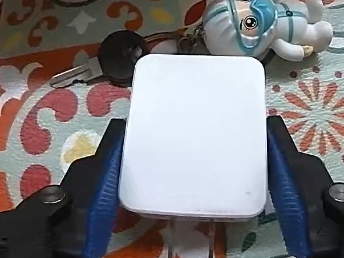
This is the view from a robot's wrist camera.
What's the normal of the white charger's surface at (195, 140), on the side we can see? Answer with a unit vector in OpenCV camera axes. (-0.09, -0.30, -0.95)
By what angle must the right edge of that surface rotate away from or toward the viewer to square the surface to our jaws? turn it 2 degrees away from the viewer
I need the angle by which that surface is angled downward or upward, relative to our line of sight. 16 degrees upward
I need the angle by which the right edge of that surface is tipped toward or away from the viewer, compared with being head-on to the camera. 2 degrees toward the viewer
